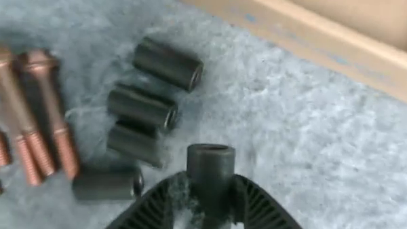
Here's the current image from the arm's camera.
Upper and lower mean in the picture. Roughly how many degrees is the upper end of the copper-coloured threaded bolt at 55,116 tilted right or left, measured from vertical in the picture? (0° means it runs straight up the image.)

left by 17 deg

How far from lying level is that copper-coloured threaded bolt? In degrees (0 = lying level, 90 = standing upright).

5 deg

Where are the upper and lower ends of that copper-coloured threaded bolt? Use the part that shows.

35,49 and 75,178

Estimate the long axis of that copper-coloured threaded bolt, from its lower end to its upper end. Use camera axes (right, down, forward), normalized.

x=-0.24, y=-0.97, z=-0.08

